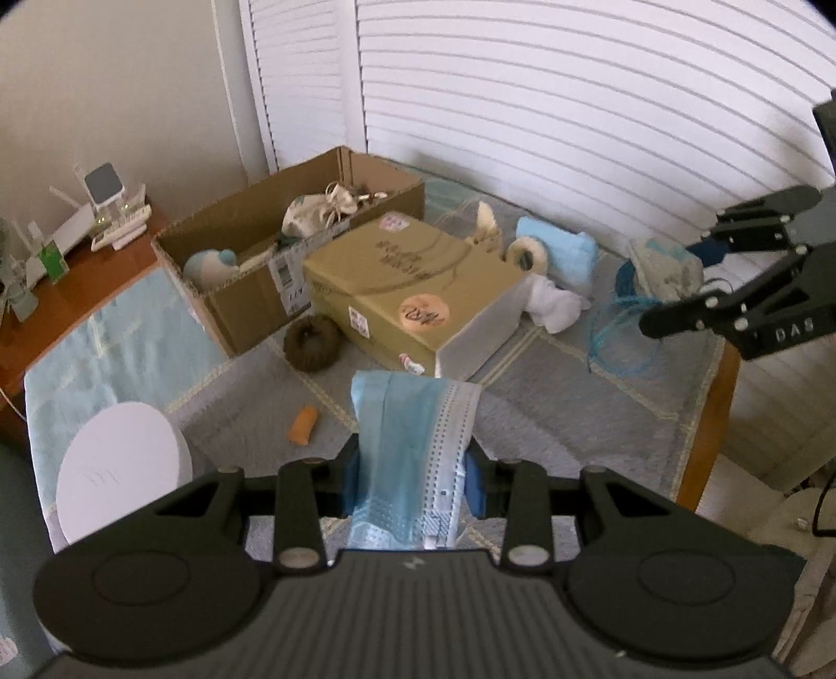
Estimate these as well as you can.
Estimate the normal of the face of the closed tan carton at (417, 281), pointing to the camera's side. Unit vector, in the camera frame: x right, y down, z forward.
x=-0.01, y=-0.65, z=-0.76
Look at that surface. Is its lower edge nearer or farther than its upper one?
Nearer.
